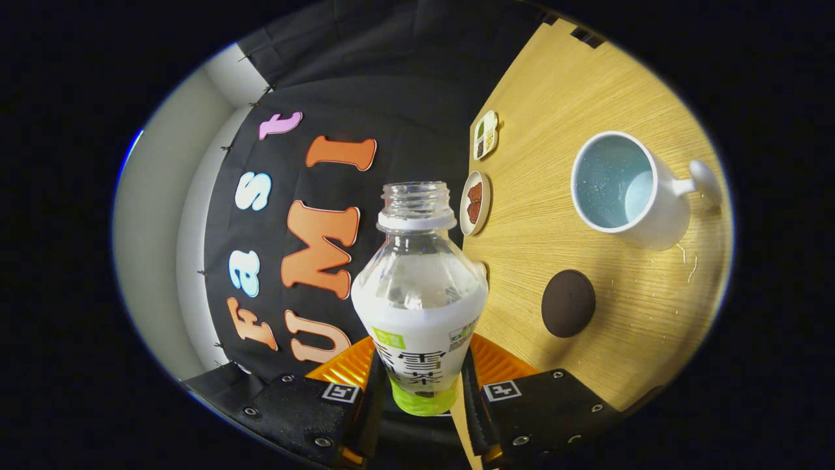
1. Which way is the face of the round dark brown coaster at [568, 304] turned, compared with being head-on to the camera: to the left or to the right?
Left.
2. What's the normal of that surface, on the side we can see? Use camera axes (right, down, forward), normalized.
[-0.96, -0.18, -0.23]
